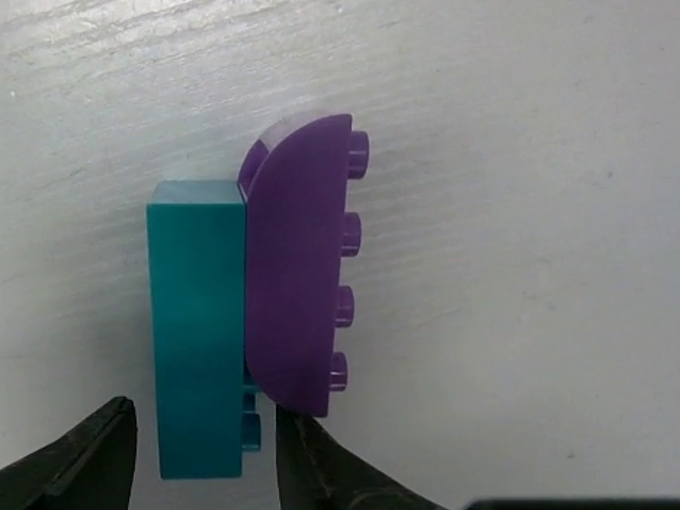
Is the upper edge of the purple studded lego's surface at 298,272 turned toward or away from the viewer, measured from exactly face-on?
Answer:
Toward
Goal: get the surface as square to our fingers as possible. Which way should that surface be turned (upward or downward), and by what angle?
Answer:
Turn it 27° down
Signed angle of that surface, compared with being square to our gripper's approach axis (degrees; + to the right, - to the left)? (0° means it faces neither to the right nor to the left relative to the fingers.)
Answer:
1
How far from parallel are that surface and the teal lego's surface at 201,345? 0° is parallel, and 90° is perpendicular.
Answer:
1°
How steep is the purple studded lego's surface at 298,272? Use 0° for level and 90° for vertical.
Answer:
1°
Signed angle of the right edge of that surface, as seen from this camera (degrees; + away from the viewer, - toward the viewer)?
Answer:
8
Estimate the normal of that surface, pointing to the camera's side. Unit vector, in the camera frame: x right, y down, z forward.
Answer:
x=0.19, y=0.25, z=-0.95
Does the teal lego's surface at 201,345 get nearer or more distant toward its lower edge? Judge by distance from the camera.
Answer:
More distant
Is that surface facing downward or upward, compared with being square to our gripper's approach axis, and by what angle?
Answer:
27° up
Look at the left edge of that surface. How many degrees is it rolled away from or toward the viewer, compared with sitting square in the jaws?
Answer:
2° toward
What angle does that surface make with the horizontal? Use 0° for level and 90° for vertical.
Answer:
0°
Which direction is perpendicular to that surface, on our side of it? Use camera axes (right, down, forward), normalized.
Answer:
x=0.20, y=0.25, z=-0.95
